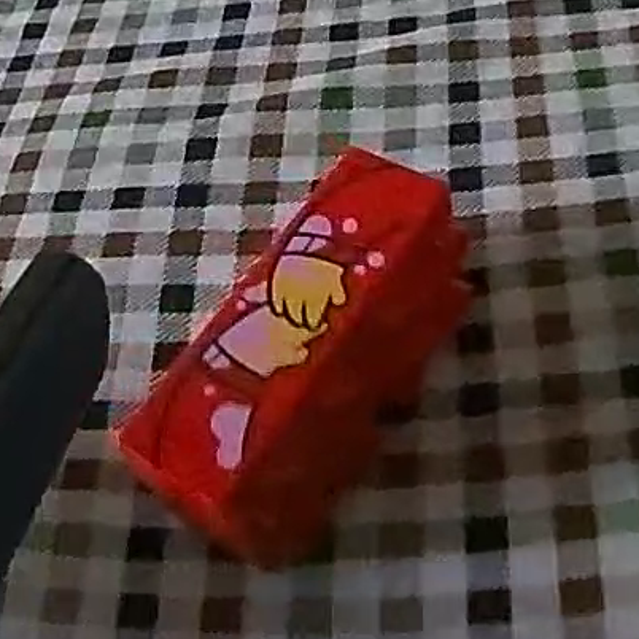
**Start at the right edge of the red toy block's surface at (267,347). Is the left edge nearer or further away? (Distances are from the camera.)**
Further away

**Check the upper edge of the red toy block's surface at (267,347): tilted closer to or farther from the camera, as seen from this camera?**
Farther

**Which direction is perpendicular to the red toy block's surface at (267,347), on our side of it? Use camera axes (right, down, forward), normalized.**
x=-0.19, y=-0.49, z=-0.85

